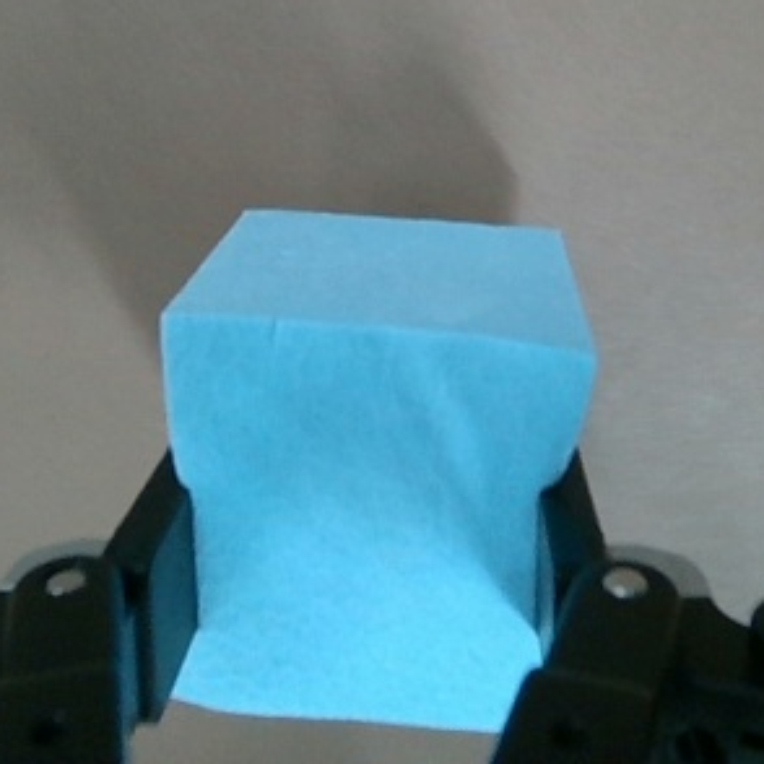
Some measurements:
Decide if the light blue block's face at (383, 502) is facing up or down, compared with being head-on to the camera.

down

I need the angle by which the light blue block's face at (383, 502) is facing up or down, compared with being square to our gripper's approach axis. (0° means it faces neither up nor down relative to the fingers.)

11 degrees down

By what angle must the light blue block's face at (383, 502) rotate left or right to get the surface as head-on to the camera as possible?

turn it 3 degrees right

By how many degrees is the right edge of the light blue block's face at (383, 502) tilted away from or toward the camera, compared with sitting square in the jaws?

0 degrees

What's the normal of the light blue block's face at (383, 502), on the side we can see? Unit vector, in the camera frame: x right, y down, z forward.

x=-0.05, y=0.48, z=-0.88

